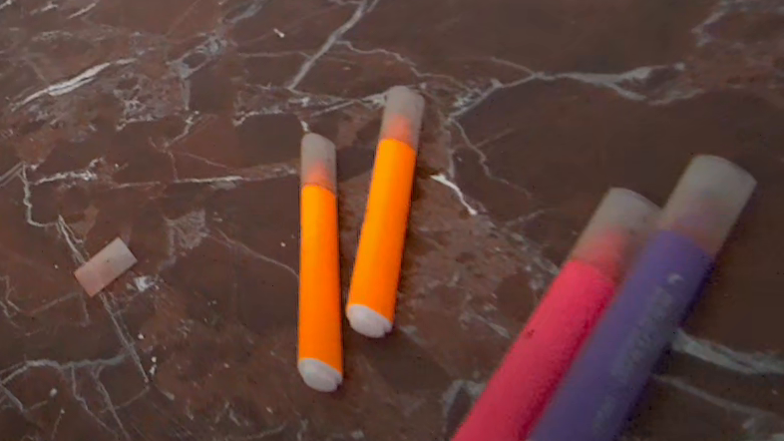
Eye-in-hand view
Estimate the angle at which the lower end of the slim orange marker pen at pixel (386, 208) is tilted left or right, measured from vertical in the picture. 10° left.
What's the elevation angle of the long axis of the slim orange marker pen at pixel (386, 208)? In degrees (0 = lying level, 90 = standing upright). 0°.
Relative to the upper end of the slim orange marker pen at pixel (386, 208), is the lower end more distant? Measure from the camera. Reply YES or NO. NO
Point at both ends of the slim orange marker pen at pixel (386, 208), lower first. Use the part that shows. (364, 334) and (407, 87)
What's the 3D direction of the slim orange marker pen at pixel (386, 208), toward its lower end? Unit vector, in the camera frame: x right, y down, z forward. (-0.19, 0.78, -0.60)
